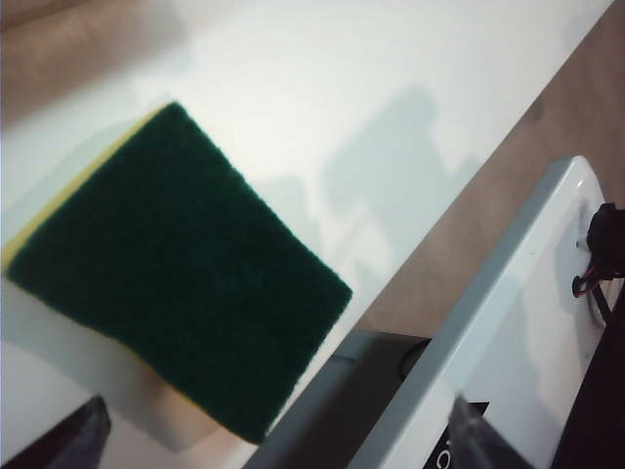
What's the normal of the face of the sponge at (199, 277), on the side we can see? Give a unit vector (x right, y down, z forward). [0.61, -0.01, -0.79]
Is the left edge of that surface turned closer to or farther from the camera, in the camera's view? closer
